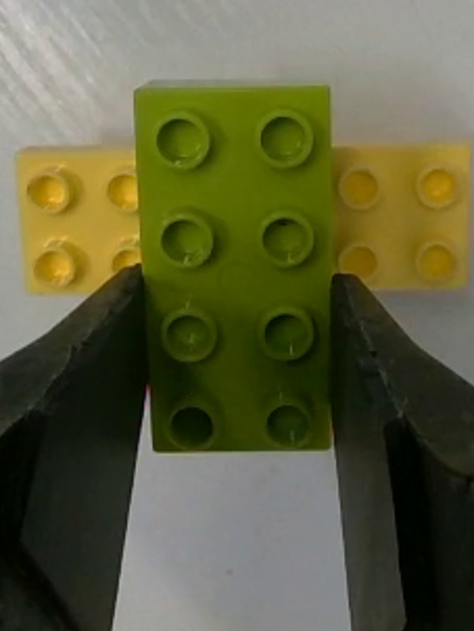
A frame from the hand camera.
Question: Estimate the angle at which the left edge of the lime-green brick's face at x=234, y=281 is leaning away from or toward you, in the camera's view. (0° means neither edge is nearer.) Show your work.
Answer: Normal (right, down, forward): [-0.03, 0.31, -0.95]
Result: Away by 2 deg

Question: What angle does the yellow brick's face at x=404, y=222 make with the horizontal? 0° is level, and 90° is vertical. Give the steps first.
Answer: Normal (right, down, forward): [0.03, 0.35, -0.94]
Up: [-0.08, 0.33, -0.94]
Result: 6 deg

